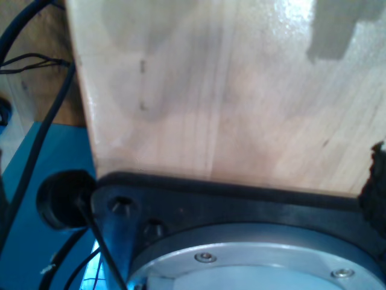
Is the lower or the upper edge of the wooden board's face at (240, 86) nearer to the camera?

The upper edge.

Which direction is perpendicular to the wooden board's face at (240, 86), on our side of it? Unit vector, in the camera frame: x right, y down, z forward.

(-0.08, 0.68, -0.73)

